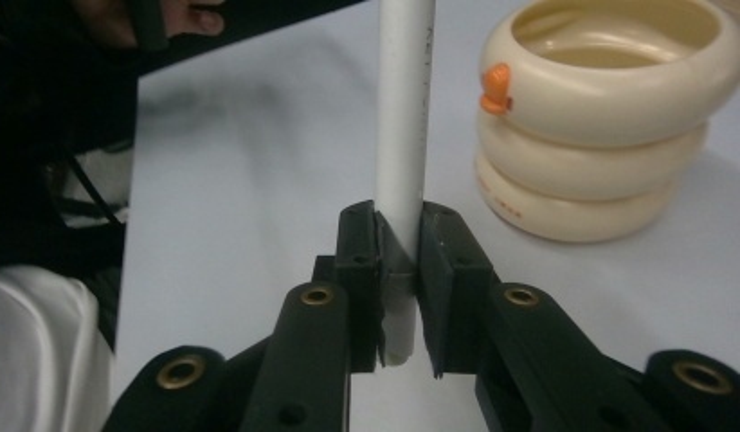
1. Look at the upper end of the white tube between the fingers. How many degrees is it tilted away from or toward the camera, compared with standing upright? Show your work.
Ends: upper (404, 0); lower (400, 363)
Axis, lower to upper (right, down, forward): x=-0.02, y=-0.93, z=-0.37
Up: x=-0.17, y=-0.65, z=-0.74
Result: 27° away from the camera
